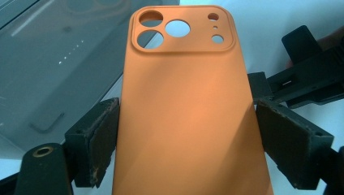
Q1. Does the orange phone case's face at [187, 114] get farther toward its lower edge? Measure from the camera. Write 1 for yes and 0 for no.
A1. 0

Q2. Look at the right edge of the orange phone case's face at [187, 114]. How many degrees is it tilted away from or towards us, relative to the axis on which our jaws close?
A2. away by 1 degree

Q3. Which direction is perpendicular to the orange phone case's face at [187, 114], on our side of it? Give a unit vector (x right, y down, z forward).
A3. (0.03, -0.35, -0.94)

